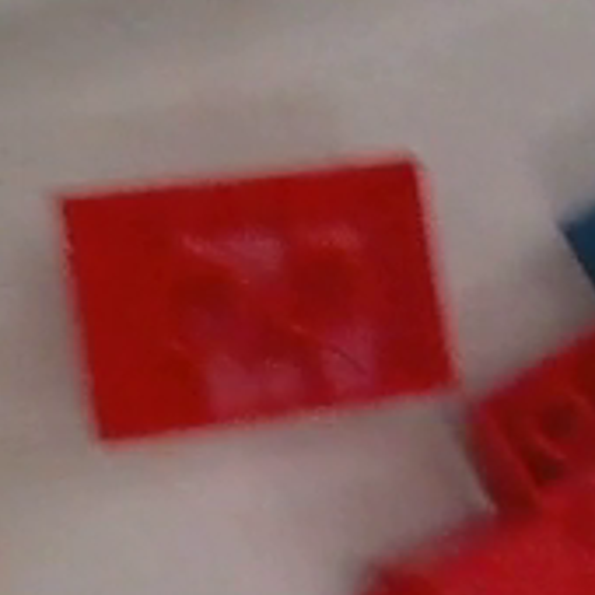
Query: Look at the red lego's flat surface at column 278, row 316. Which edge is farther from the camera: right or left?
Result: The right edge.
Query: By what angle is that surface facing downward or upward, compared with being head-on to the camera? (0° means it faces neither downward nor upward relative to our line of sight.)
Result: 6 degrees upward.
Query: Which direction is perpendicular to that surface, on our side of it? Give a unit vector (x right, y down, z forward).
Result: [0.20, -0.12, -0.97]
